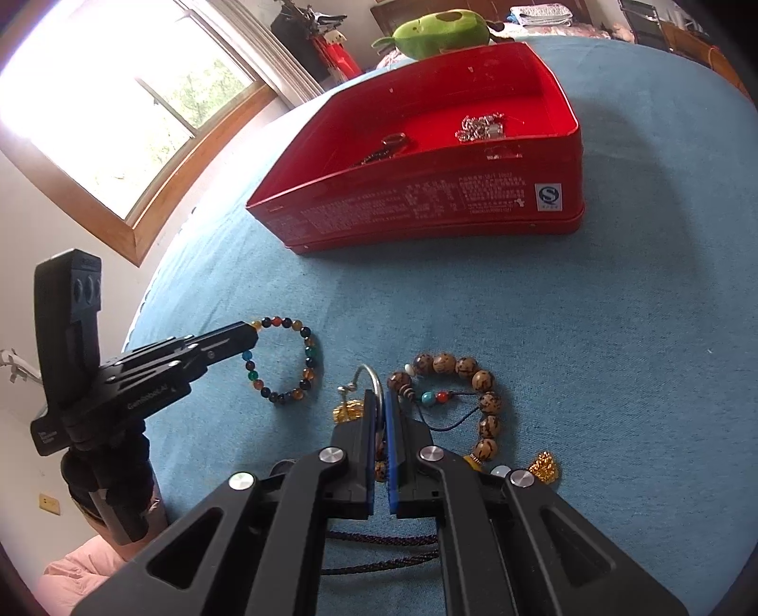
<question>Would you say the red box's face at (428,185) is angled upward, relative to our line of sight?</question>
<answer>No.</answer>
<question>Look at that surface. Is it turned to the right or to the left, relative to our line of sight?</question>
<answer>To the left.</answer>
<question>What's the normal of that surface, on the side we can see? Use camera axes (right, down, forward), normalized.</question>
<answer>[-0.27, 0.87, -0.40]</answer>
